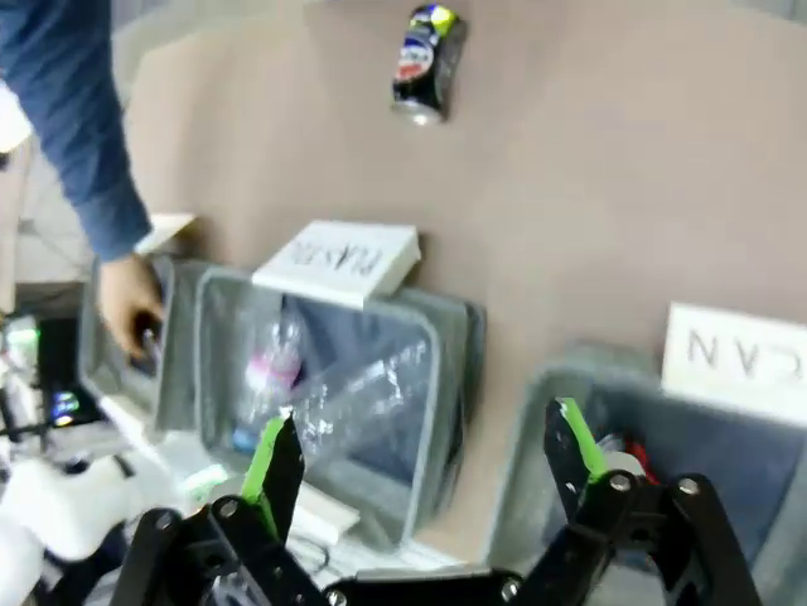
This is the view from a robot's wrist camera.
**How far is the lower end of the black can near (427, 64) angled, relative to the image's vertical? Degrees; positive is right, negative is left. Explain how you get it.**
Ends: lower (412, 122); upper (442, 5)
Result: -15

